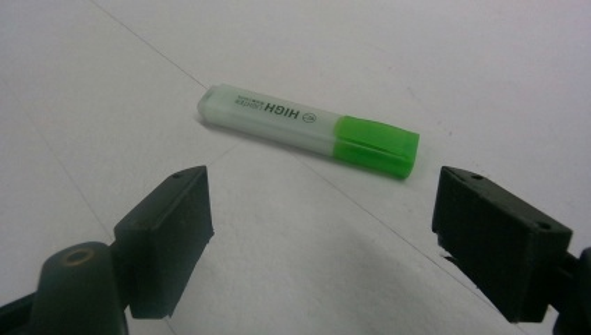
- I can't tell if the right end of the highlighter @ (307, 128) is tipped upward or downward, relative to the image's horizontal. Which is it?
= Downward.
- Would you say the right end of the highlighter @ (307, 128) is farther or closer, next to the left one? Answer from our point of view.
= Closer.
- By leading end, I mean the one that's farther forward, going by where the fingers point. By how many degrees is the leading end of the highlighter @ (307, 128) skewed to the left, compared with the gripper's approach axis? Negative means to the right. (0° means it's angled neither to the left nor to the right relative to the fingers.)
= 71
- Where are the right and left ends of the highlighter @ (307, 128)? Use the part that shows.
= (415, 160) and (199, 97)
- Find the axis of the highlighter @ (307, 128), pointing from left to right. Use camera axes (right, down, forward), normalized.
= x=0.93, y=0.30, z=-0.23
